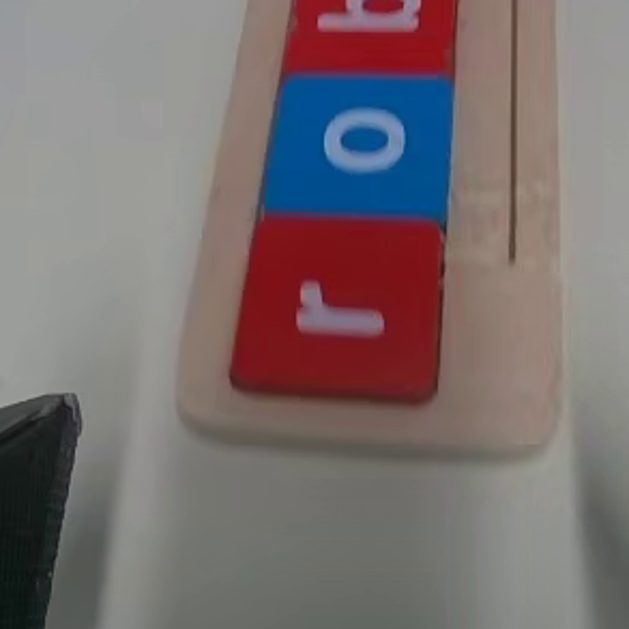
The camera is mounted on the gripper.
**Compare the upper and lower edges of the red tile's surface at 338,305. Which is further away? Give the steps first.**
Normal (right, down, forward): (-0.10, -0.45, -0.89)
Result: the upper edge

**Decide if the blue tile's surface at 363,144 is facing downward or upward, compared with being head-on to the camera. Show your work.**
Normal (right, down, forward): (-0.10, -0.47, -0.88)
Result: upward

